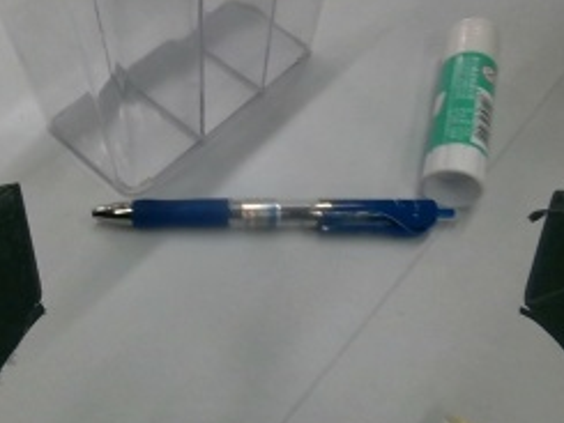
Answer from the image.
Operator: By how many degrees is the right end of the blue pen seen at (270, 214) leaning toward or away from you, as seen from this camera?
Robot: 7 degrees away.
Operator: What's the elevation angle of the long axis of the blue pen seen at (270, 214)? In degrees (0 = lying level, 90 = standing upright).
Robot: 0 degrees.
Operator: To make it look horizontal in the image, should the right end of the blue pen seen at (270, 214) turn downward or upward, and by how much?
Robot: Turn it 1 degree up.
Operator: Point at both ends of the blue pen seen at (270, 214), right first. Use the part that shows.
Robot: (452, 219) and (93, 211)
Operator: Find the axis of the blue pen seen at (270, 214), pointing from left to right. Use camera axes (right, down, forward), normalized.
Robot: x=0.99, y=0.02, z=0.13
